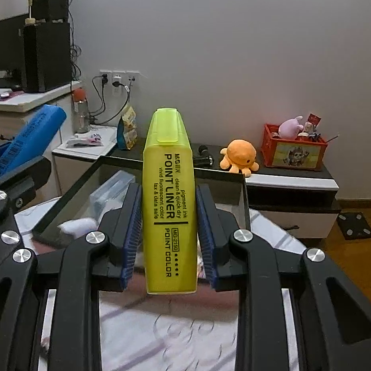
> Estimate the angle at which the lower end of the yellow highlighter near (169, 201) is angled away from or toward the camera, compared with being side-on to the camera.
24° toward
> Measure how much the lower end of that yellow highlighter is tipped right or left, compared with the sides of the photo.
1° right
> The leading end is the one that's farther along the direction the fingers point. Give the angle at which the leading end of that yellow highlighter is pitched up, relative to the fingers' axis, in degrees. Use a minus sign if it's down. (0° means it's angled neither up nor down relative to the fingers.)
38
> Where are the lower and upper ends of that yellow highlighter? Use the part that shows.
(171, 293) and (167, 108)
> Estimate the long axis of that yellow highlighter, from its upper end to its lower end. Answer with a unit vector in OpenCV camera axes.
[0.06, 0.91, -0.41]
